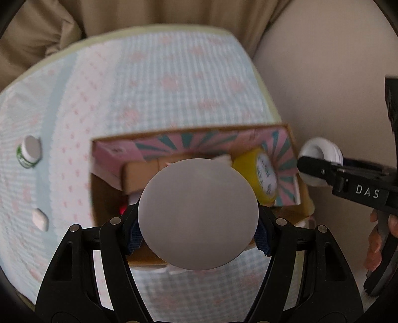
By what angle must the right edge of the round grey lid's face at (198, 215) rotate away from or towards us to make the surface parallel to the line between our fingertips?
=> 0 deg
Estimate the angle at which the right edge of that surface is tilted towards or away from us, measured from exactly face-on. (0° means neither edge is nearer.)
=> away by 1 deg
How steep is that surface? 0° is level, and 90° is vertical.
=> 14 deg
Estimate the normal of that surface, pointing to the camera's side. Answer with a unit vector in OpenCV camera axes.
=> x=0.02, y=-0.44, z=-0.90
